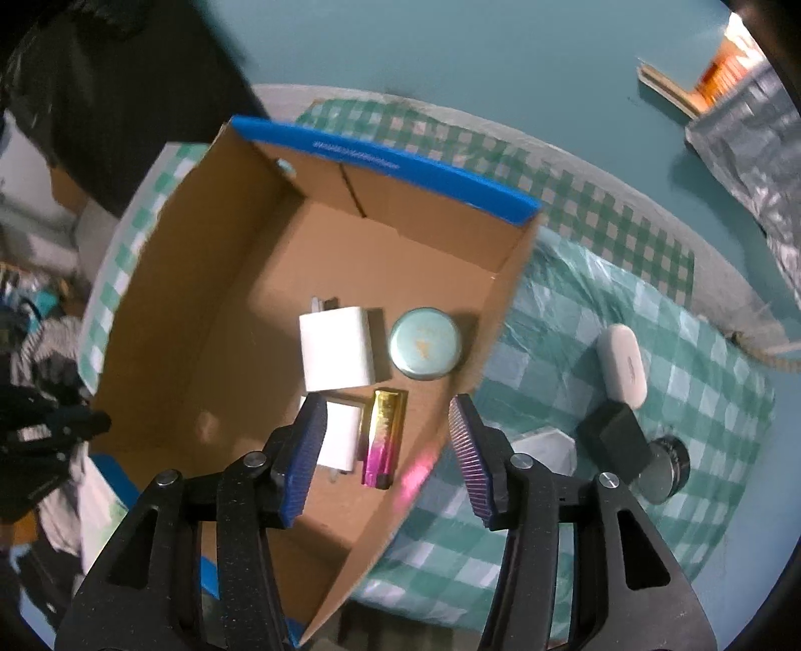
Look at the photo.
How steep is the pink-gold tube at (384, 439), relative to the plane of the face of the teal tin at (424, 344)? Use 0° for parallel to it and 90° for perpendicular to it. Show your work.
Ends: lower (376, 489); upper (392, 388)
Axis, upper to lower (right, down, forward): (-0.14, 0.97, -0.18)
Other normal: (-0.10, -0.13, -0.99)
Result: 4 deg.
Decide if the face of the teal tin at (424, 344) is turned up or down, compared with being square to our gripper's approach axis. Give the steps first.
Normal (right, down, forward): (-0.10, -0.13, -0.99)
Fingers: (-0.04, -0.26, 0.96)
Result: Up.
